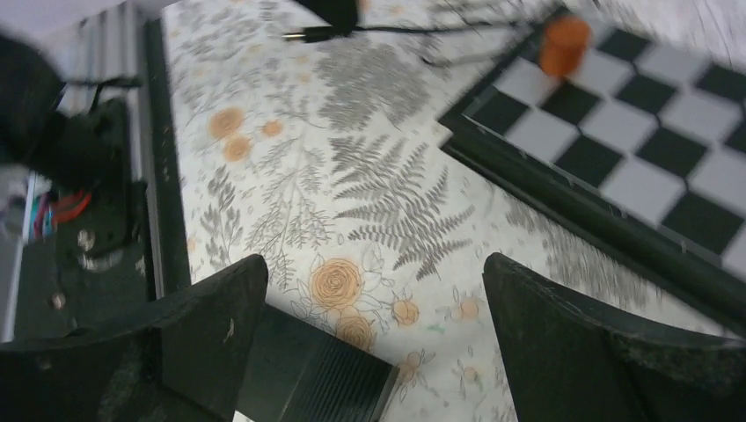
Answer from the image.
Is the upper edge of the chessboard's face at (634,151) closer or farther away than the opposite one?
farther away

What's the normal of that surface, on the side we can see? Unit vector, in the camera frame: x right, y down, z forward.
[-0.21, -0.45, -0.87]

